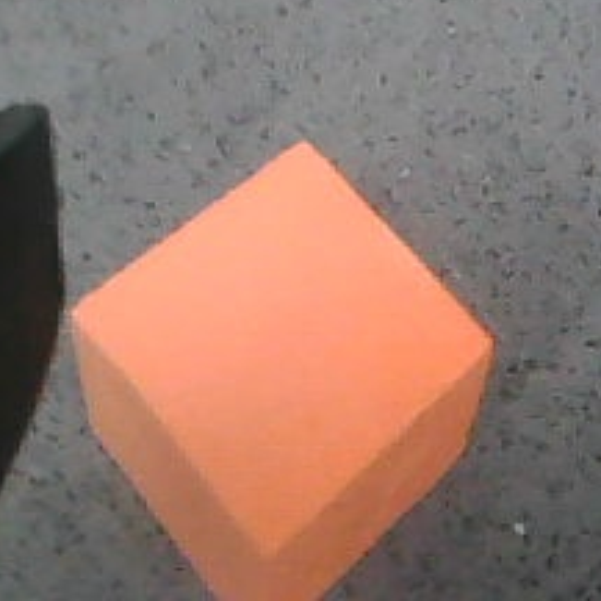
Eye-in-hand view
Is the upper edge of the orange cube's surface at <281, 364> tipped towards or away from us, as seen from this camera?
Away
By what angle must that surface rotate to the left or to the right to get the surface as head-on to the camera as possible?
Turn it 2° left
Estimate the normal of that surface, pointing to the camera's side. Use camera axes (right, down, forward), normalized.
[0.04, -0.43, -0.90]
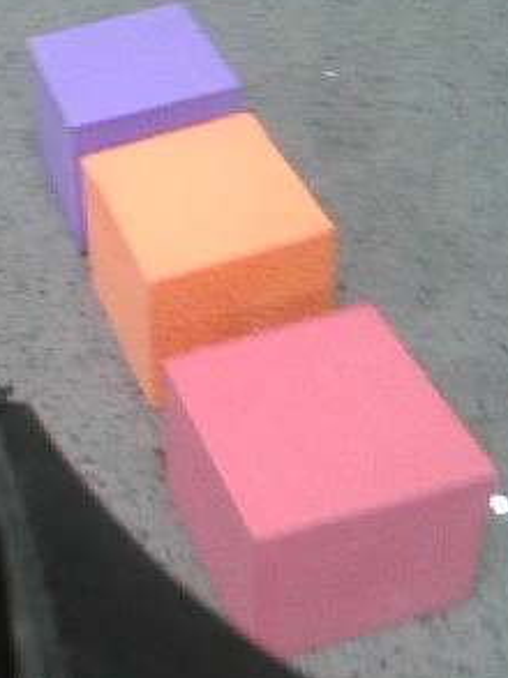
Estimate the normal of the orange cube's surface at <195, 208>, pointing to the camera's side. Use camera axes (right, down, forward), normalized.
[0.01, -0.67, -0.74]
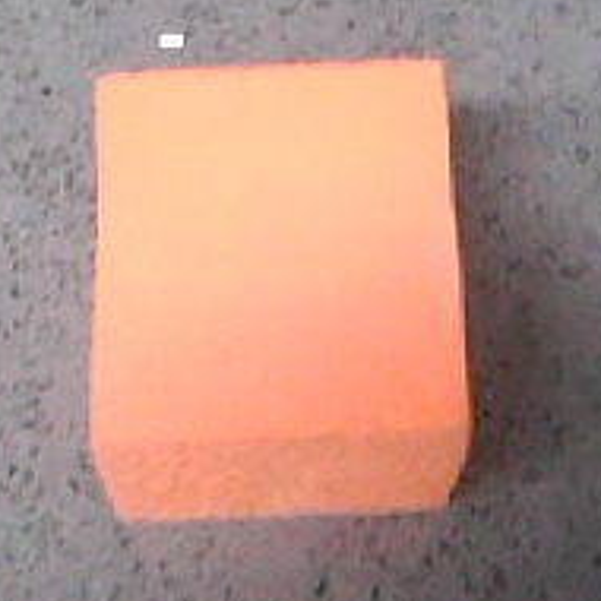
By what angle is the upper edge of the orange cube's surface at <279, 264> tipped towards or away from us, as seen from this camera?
19° away
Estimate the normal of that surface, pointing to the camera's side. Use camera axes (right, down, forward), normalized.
[0.02, -0.31, -0.95]
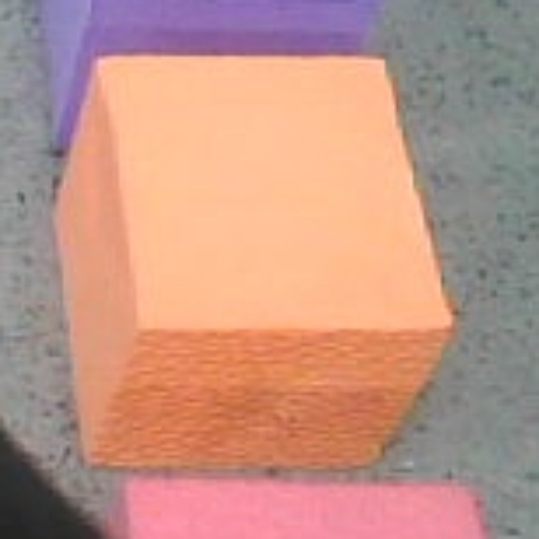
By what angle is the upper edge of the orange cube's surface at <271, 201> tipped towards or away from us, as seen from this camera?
34° away
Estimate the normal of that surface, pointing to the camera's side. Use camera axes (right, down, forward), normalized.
[0.22, -0.52, -0.82]
